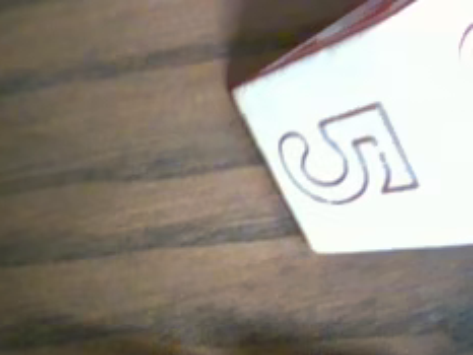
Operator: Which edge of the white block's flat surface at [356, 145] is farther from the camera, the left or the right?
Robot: left
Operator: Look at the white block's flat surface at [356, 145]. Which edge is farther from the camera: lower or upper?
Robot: lower
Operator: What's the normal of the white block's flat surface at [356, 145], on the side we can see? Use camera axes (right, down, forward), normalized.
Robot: (-0.70, 0.46, -0.54)
